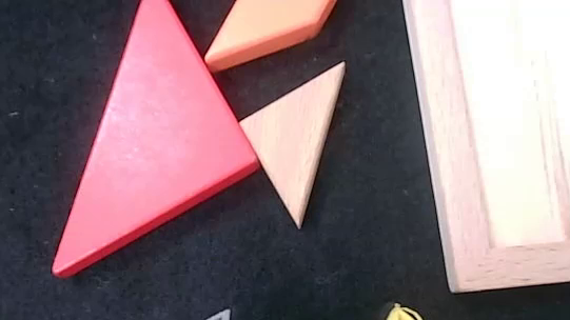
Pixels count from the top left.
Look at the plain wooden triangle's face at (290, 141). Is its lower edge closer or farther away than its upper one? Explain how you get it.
Normal (right, down, forward): [-0.08, -0.27, -0.96]
Result: Closer.
